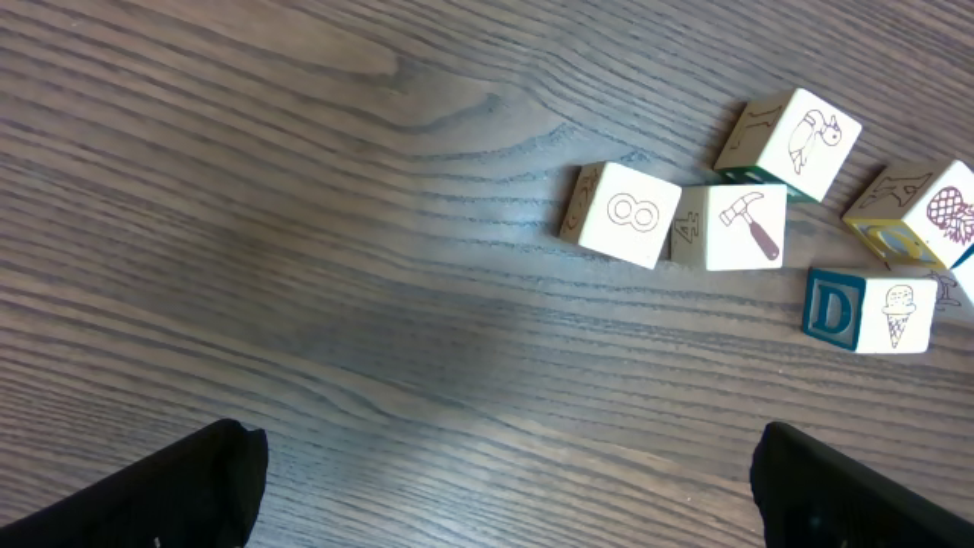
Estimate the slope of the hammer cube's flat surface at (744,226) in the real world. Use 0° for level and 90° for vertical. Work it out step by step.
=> Normal (right, down, forward): (0.10, 0.15, -0.98)
Up: (0.11, 0.14, -0.98)
Result: 1 degree.
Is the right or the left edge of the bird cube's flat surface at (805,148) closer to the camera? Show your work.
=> Normal (right, down, forward): (0.10, 0.14, -0.98)
Result: The left edge.
